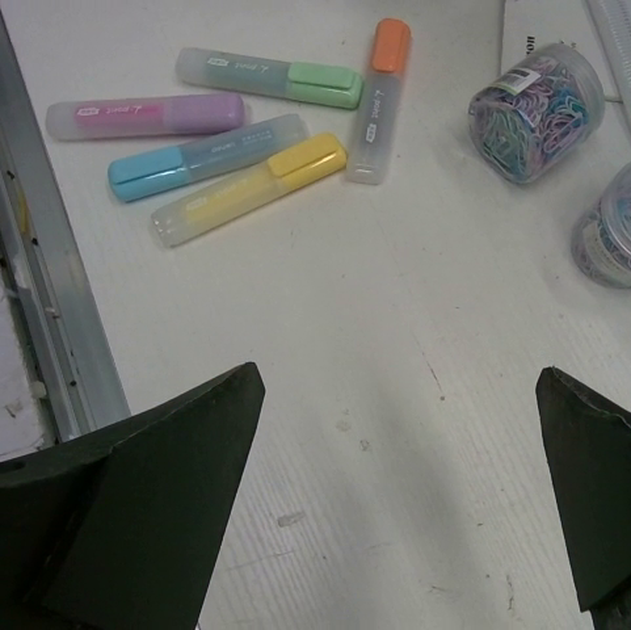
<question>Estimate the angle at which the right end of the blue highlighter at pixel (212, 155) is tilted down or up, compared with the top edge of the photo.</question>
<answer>17 degrees up</answer>
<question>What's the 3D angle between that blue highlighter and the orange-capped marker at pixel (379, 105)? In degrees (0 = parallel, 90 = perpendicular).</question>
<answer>59 degrees</answer>
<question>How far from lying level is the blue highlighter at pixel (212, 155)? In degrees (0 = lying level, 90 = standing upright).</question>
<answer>2 degrees</answer>
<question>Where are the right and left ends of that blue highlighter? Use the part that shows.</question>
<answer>(306, 127) and (111, 186)</answer>
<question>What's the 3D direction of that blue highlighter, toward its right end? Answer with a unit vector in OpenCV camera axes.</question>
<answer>[0.94, -0.35, -0.01]</answer>
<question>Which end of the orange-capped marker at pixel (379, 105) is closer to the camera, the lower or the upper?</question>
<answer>lower</answer>
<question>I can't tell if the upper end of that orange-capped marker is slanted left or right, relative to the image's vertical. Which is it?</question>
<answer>right</answer>
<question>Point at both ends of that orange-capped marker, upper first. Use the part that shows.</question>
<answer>(396, 19) and (363, 183)</answer>
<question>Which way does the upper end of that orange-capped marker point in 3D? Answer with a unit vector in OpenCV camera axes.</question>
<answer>[0.20, -0.96, 0.20]</answer>
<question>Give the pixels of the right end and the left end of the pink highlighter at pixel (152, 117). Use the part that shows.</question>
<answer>(245, 112) and (44, 122)</answer>
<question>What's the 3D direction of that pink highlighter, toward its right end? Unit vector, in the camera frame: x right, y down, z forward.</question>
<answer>[0.98, -0.05, -0.20]</answer>
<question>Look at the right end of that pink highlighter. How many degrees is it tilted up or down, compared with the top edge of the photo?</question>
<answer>3 degrees up</answer>
